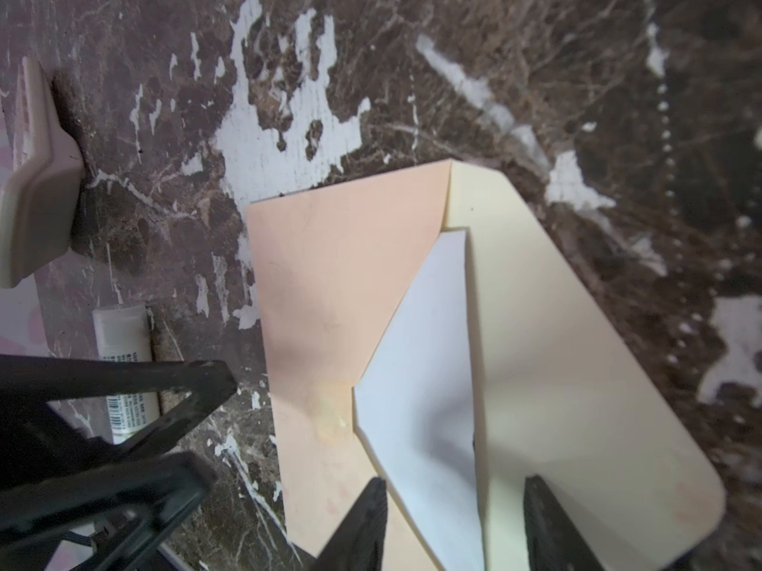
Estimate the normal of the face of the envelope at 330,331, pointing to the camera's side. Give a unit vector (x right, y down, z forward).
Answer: (-0.68, 0.12, -0.73)
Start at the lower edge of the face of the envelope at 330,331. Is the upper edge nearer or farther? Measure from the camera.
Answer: Nearer.
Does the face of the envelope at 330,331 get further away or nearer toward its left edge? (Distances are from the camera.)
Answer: Further away.
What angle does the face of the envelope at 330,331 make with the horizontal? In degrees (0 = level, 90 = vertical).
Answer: 1 deg.
